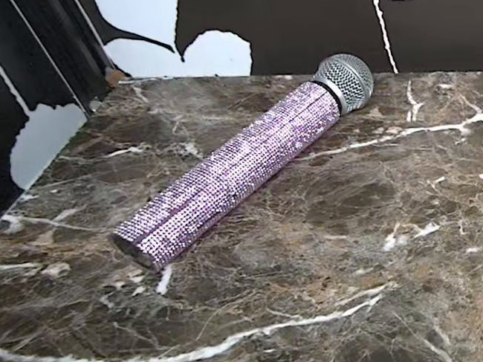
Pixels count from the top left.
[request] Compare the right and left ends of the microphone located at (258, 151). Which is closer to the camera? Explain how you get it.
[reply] Ends: left (130, 257); right (365, 63)
Axis, right to left (right, down, forward): x=-0.66, y=0.64, z=-0.38
Result: The left end
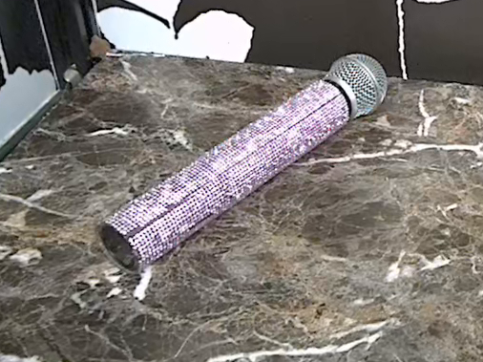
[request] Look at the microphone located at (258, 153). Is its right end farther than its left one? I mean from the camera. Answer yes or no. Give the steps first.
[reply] Ends: right (382, 67); left (111, 257)
Axis, left to right (right, down, forward): x=0.71, y=-0.53, z=0.47
Result: Yes
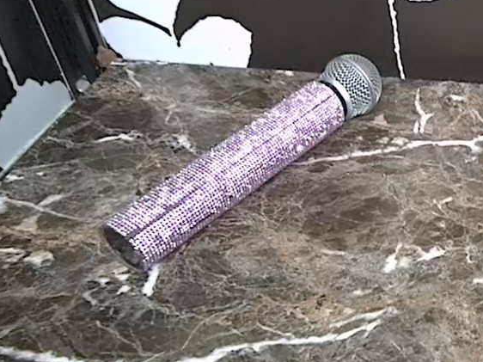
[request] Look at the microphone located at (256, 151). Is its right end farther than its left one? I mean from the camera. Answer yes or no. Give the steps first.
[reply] Ends: right (374, 66); left (116, 251)
Axis, left to right (right, down, forward): x=0.70, y=-0.56, z=0.43
Result: Yes
